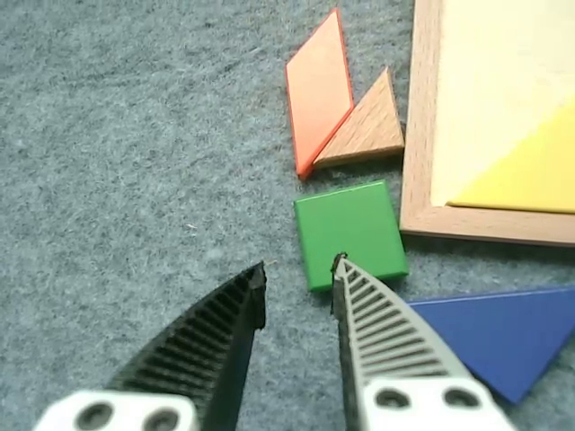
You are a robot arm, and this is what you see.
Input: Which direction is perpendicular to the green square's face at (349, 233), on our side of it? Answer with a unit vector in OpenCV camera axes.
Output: x=-0.21, y=-0.24, z=-0.95
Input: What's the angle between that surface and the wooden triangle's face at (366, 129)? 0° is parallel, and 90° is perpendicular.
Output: 0 degrees
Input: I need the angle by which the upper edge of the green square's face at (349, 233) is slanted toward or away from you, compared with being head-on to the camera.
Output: away from me by 12 degrees
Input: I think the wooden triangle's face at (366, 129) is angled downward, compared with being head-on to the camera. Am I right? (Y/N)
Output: N
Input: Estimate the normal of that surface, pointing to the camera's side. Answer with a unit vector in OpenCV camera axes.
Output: x=-0.21, y=-0.24, z=-0.95
